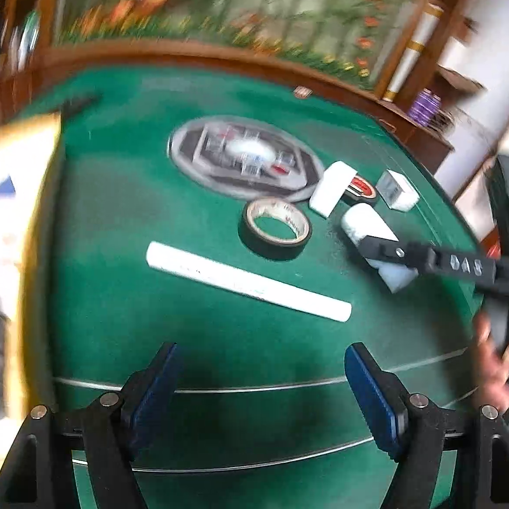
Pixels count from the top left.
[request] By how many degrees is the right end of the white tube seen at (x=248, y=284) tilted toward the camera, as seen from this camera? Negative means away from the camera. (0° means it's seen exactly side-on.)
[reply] -4
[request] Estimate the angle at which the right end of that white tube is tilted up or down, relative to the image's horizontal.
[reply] 17° down
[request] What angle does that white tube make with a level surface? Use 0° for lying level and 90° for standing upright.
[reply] 1°
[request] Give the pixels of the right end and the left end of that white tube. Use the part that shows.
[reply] (x=350, y=315) and (x=146, y=251)
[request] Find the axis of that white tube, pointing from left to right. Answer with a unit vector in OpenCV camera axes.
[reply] (0.95, 0.30, 0.05)
